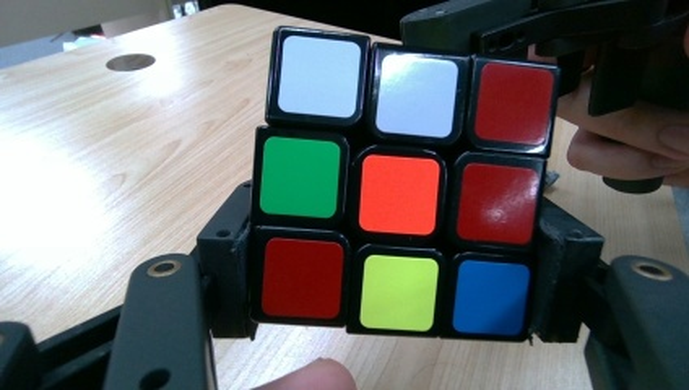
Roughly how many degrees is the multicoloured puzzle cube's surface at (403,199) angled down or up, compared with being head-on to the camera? Down by 6 deg
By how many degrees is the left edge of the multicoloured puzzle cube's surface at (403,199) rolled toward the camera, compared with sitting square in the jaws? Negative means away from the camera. 1
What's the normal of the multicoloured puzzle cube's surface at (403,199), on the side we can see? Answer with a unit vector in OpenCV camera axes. [0.01, 0.09, -1.00]
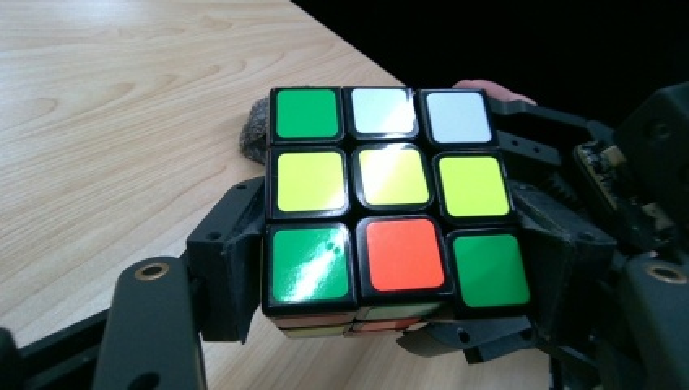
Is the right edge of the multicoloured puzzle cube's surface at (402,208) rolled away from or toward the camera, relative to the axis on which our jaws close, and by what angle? Away by 3 deg
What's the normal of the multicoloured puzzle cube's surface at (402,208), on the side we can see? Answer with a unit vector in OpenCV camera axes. [0.06, -0.39, -0.92]
